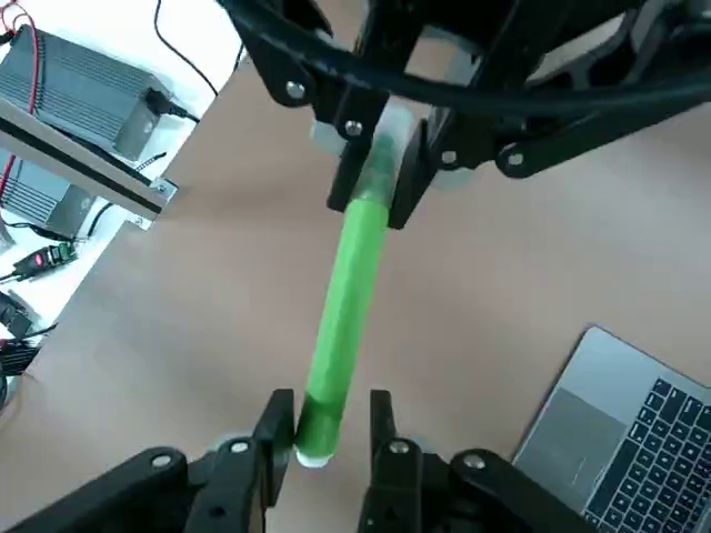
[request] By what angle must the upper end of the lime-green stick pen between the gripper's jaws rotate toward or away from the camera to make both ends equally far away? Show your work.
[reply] Ends: upper (x=393, y=105); lower (x=309, y=466)
Axis, lower to upper (right, down, forward): [0.23, -0.97, 0.10]
Result: Turn it toward the camera by 4 degrees
